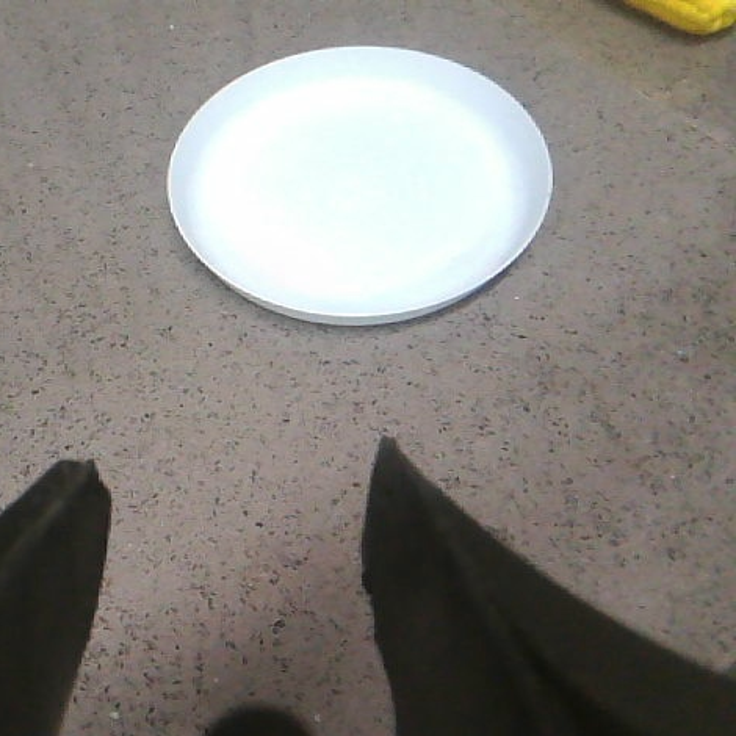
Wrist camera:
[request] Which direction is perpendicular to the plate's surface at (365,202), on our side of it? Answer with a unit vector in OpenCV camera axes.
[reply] (0.04, -0.52, -0.85)
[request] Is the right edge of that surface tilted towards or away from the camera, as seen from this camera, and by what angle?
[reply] Away by 2 degrees.
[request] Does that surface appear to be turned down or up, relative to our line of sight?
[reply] Up.
